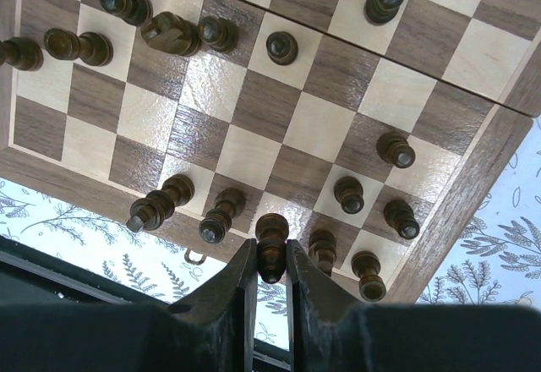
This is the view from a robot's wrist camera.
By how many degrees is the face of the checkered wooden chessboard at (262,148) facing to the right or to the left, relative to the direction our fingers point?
7° to the left.

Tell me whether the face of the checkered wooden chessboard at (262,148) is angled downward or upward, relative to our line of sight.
Downward.

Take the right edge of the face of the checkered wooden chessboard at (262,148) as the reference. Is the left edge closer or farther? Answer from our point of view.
Farther.

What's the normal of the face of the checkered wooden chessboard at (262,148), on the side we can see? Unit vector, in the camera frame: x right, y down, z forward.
(-0.12, 0.29, -0.95)

